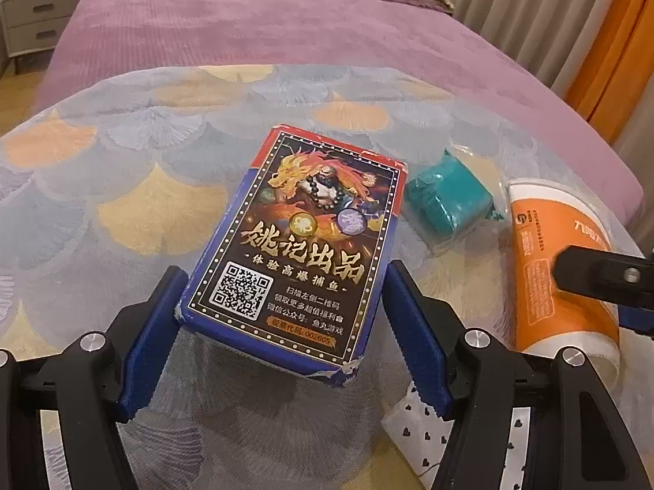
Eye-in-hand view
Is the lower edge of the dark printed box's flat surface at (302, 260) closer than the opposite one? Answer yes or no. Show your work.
Normal (right, down, forward): [0.15, -0.46, -0.88]
Result: Yes.
